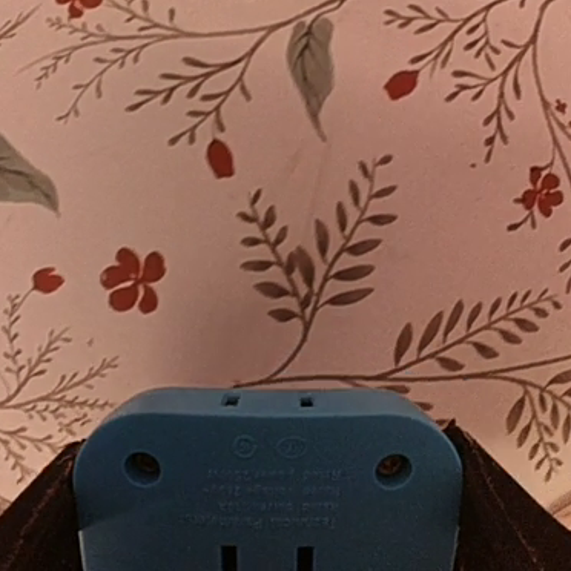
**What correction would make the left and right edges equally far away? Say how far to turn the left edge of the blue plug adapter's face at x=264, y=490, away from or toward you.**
0°.

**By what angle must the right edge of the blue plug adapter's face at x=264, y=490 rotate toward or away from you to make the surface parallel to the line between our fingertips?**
0°.

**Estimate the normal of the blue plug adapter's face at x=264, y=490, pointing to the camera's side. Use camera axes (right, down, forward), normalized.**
x=0.04, y=0.04, z=-1.00

